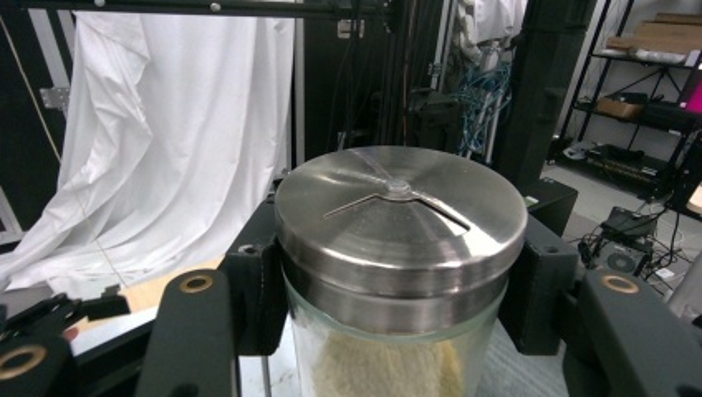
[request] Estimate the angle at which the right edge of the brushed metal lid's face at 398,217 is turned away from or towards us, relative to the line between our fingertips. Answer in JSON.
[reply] {"direction": "none", "degrees": 0}
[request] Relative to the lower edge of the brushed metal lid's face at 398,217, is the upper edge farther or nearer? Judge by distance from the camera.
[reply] farther
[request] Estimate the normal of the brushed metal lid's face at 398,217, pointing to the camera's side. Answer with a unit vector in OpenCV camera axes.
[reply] [0.02, -0.84, -0.54]
